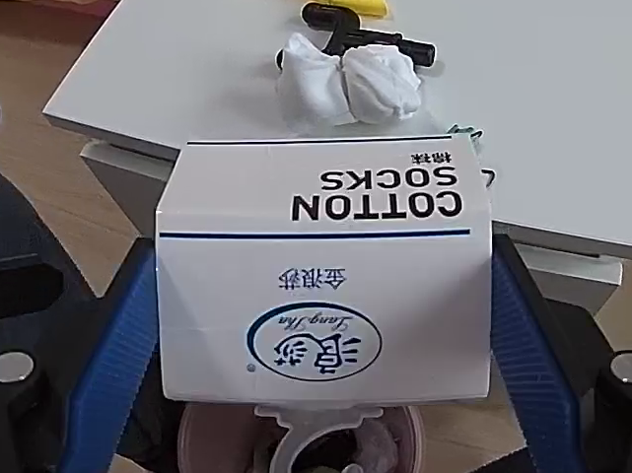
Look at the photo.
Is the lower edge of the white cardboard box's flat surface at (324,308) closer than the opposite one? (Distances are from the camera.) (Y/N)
N
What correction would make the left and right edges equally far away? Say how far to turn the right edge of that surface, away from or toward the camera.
Turn it away from the camera by 5 deg
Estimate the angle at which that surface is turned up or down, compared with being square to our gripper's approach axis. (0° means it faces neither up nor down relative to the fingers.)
Up by 20 deg
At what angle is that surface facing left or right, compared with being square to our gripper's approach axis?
Left by 6 deg
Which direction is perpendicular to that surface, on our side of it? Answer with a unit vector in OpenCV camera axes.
x=-0.10, y=0.14, z=-0.99
